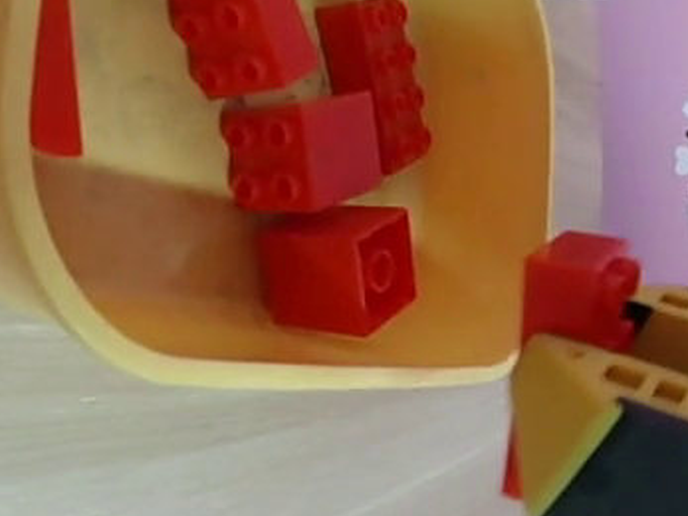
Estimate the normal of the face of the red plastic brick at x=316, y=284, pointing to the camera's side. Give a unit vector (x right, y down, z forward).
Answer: [-0.58, 0.33, -0.74]
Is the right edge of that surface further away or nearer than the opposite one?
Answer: nearer
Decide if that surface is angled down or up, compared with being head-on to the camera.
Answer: down
